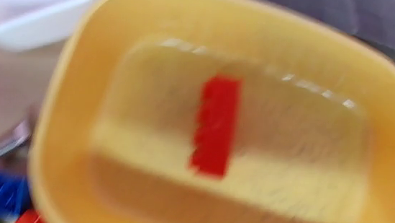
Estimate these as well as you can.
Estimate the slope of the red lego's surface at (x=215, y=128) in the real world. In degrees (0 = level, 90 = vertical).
2°.

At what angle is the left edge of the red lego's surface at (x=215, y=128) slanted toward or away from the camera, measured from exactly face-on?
5° toward.

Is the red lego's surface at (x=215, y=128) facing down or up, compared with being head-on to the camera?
Up.

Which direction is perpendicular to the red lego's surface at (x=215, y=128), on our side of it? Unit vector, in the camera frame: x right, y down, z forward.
x=0.03, y=-0.20, z=-0.98

